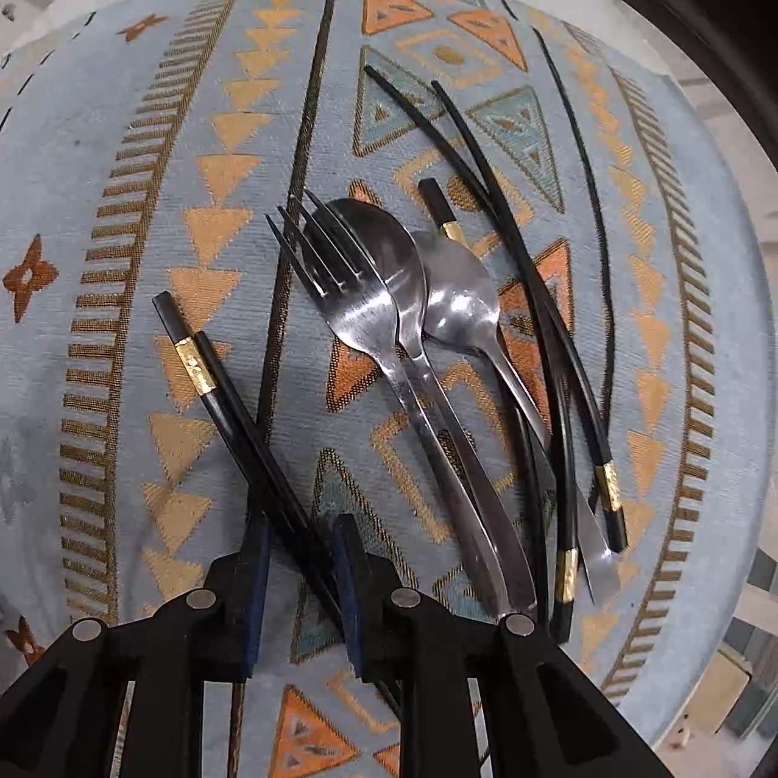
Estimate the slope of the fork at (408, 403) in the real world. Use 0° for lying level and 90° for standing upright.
2 degrees
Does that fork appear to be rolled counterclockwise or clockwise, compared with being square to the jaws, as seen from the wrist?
Counterclockwise
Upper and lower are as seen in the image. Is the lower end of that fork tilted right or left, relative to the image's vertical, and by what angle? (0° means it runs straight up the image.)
Right by 28 degrees
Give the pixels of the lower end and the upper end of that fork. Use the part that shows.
(506, 616) and (282, 204)
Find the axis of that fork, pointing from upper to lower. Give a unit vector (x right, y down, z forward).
x=0.49, y=0.87, z=0.05
